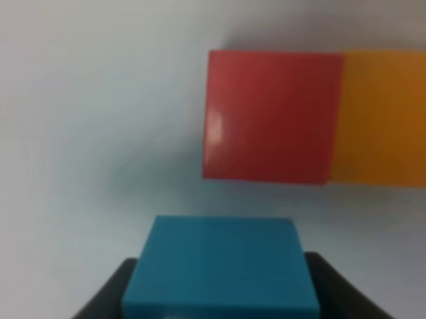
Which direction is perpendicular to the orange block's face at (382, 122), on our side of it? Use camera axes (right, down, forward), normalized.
(-0.12, 0.18, -0.98)

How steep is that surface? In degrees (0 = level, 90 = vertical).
3°.

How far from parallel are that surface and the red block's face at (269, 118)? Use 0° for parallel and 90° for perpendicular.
2°.

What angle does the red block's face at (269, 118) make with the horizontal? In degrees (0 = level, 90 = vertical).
1°.

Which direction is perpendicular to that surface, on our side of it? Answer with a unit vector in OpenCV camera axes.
(-0.09, 0.16, -0.98)

